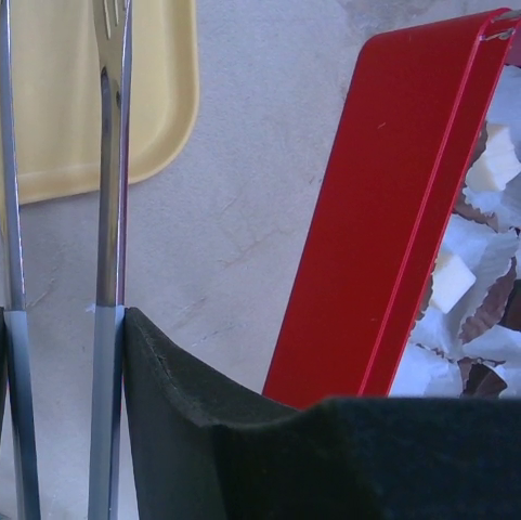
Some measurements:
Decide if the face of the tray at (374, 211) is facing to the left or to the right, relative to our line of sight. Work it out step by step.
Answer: Normal (right, down, forward): [-0.76, -0.09, -0.65]
Result: To the left.
